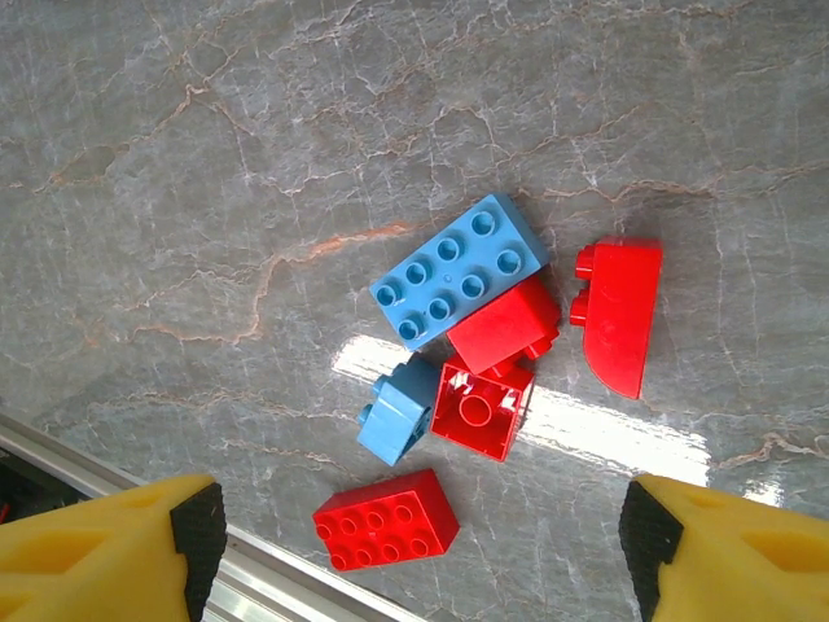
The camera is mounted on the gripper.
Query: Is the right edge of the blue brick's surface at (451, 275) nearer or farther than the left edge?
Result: nearer
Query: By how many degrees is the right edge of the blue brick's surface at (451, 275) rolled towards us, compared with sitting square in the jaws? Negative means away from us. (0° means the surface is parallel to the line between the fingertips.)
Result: 25
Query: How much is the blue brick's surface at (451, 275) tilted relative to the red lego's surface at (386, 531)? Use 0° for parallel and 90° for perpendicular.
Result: 2 degrees
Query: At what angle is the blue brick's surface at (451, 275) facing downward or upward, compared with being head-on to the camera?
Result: down by 9 degrees
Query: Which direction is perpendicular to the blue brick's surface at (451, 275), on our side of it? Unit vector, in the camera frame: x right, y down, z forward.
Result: (-0.44, 0.20, -0.88)
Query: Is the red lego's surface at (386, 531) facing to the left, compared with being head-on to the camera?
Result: yes
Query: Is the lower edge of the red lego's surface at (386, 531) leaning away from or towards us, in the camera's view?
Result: away
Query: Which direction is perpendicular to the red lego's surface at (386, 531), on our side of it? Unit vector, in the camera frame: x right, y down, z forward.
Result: (-0.42, 0.17, -0.89)
